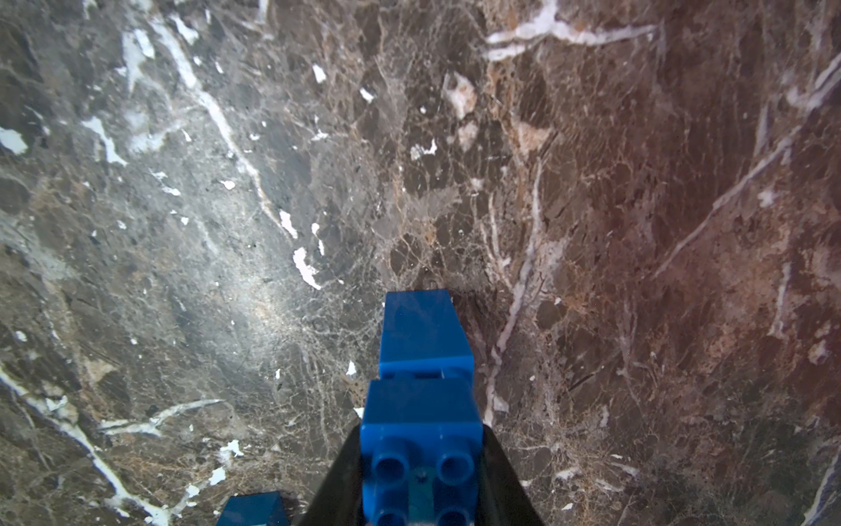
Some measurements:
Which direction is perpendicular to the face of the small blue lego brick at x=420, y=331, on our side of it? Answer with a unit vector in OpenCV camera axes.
[-0.05, -0.96, -0.29]
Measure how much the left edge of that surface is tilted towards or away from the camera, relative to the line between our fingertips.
Away by 3°.
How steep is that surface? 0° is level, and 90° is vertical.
89°.
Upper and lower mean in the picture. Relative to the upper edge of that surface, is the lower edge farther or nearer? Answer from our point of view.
Nearer.
